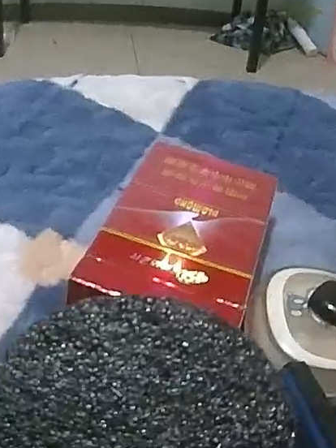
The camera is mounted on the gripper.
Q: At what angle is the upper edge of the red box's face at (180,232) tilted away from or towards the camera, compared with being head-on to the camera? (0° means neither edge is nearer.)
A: Away by 46 degrees.
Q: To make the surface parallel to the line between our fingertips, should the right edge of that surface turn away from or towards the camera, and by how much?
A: Turn it towards the camera by 5 degrees.
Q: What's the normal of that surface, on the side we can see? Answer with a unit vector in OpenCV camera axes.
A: (0.15, -0.73, -0.67)
